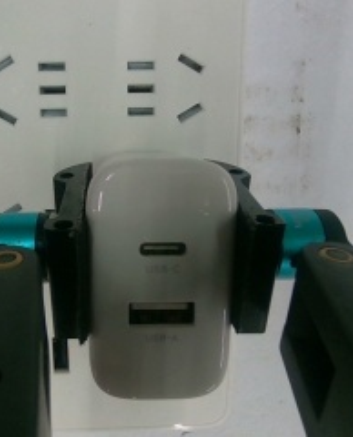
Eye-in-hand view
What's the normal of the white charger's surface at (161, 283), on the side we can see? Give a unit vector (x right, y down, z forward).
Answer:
(0.13, 0.18, -0.97)
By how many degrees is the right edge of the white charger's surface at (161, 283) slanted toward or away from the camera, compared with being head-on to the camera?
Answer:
Away by 5°.
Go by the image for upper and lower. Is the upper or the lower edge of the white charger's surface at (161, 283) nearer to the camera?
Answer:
Upper.
